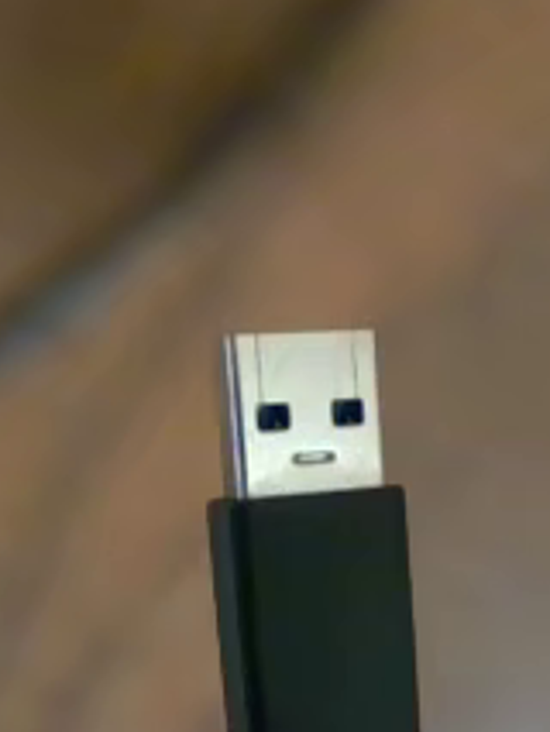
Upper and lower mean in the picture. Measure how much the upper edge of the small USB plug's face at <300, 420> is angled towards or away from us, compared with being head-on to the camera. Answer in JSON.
{"direction": "away", "degrees": 7}
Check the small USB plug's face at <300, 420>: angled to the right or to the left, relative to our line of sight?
Right.
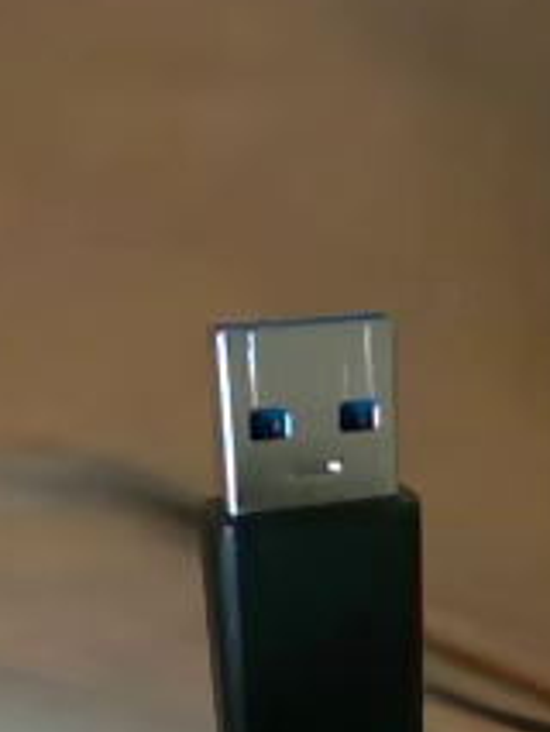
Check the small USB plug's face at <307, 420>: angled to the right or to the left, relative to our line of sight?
Right.
